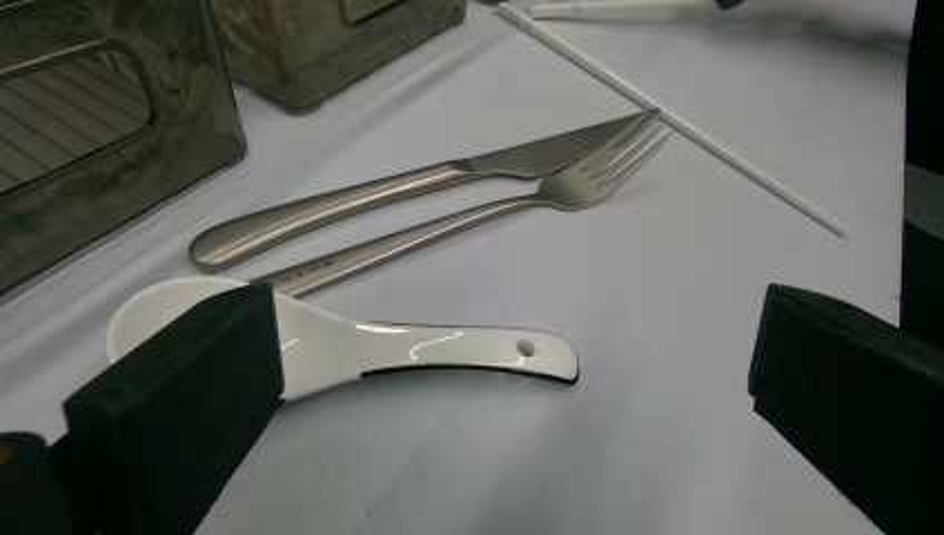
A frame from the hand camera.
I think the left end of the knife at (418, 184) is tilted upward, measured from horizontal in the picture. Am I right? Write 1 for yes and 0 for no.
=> 0
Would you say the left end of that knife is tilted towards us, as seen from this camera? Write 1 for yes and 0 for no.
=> 1
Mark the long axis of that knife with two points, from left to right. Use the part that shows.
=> (186, 245) and (637, 128)
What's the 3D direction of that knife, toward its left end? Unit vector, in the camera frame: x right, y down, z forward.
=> [-0.88, 0.30, -0.37]
